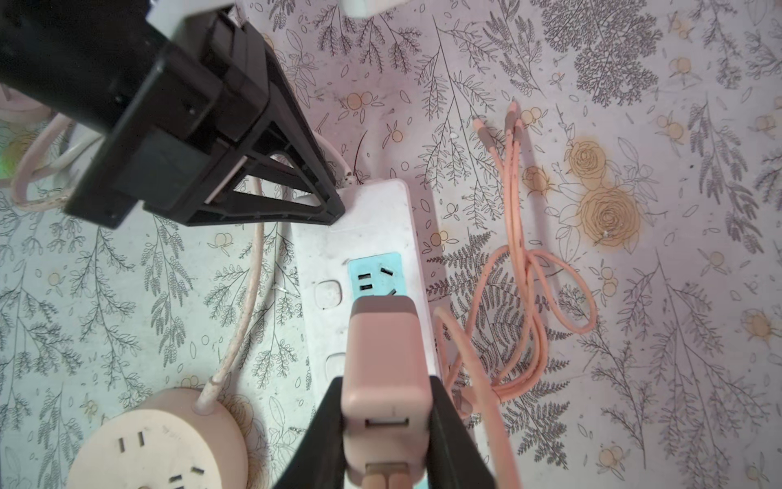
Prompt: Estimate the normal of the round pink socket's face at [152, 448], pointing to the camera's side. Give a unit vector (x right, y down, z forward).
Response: [-0.02, -0.06, -1.00]

